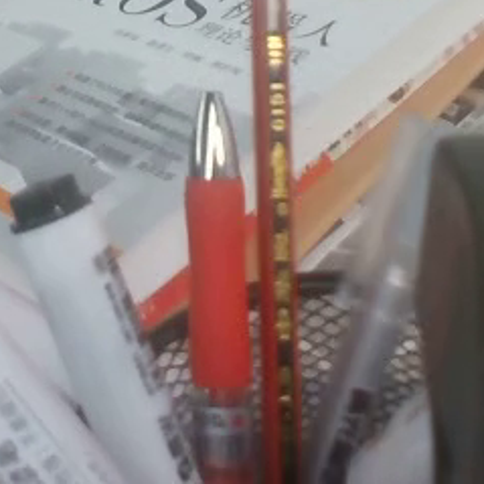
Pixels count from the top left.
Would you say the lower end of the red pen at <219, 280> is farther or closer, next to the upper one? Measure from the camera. farther
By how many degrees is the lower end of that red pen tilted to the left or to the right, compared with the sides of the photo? 3 degrees right
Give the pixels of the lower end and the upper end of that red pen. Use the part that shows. <228, 483> and <210, 94>
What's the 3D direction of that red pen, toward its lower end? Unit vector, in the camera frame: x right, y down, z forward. (0.04, 0.99, 0.12)
